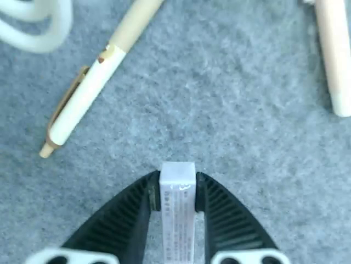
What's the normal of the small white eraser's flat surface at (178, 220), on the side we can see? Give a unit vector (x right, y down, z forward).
x=0.03, y=0.45, z=-0.89
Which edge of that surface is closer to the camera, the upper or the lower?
upper
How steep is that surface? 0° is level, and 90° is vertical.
11°
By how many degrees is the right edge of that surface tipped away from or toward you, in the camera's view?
away by 3°
